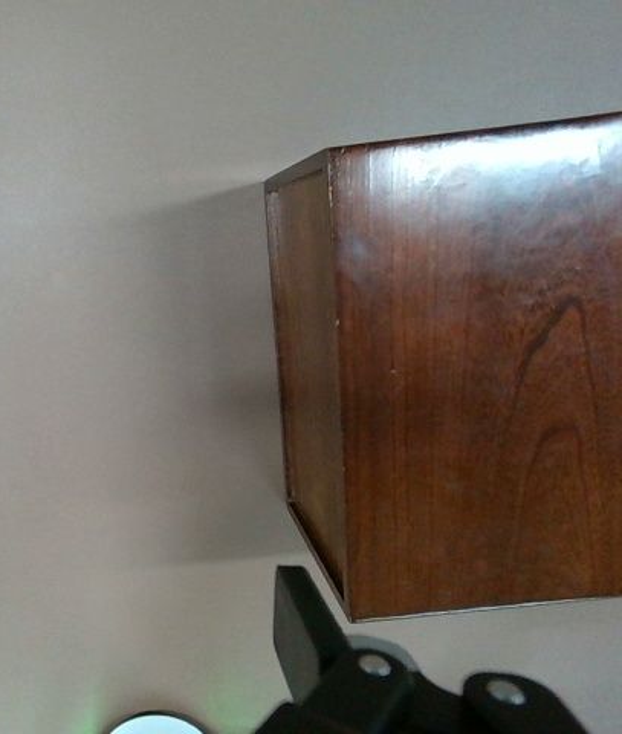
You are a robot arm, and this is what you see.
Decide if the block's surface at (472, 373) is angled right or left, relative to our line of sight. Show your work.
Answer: Normal (right, down, forward): [0.26, 0.20, -0.95]
Result: right
